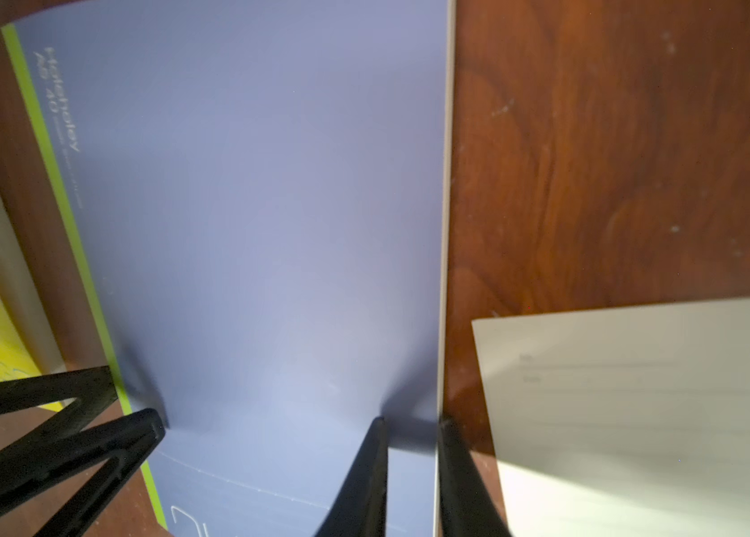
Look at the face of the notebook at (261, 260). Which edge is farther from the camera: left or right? the left edge
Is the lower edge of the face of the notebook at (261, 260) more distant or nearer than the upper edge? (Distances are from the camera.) more distant
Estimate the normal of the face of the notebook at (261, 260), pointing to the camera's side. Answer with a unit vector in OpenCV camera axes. x=-0.41, y=0.28, z=-0.87
